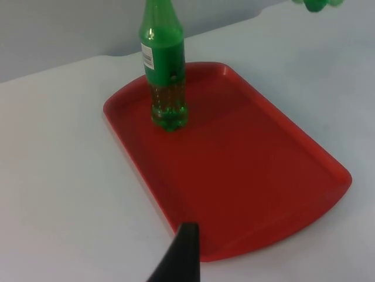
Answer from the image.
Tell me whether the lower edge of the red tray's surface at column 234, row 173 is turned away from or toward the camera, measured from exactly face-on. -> Toward the camera
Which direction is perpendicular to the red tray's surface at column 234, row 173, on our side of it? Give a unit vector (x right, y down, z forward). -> x=-0.02, y=-0.71, z=-0.70
